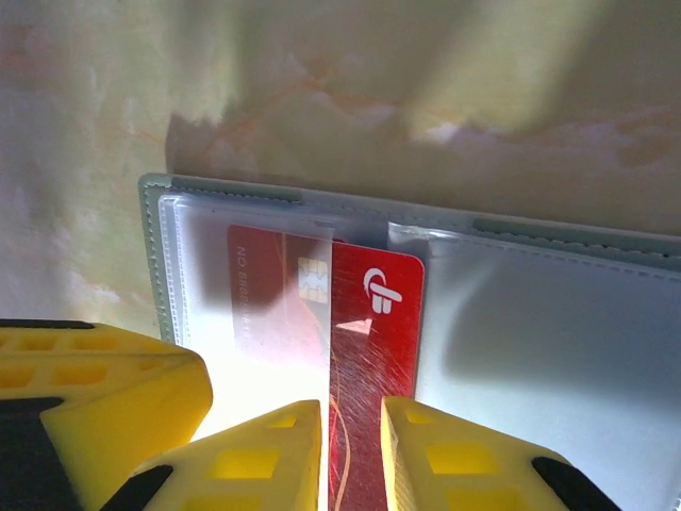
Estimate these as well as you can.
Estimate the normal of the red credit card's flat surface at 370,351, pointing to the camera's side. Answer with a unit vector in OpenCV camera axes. (-0.46, 0.31, -0.83)
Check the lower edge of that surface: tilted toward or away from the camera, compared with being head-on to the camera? Away.
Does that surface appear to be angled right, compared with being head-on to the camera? No.
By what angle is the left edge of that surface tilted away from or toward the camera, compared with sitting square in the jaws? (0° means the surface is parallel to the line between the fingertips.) Away by 27 deg.
